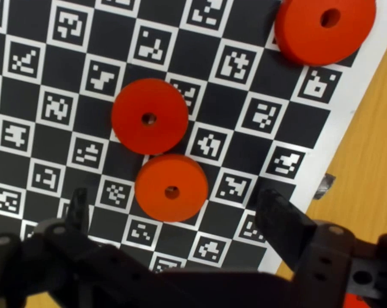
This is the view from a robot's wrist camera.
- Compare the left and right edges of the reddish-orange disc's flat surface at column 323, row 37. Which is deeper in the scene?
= Right
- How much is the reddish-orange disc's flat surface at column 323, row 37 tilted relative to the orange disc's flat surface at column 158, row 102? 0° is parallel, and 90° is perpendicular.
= 0 degrees
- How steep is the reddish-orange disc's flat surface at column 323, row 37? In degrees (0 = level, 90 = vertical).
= 1 degree
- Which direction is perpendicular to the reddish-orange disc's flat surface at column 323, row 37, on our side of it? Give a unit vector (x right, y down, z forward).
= x=0.15, y=0.32, z=-0.94
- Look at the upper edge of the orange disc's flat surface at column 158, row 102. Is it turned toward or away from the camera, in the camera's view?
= Toward
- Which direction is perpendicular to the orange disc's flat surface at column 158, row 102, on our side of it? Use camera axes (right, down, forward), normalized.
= x=0.16, y=0.32, z=-0.93
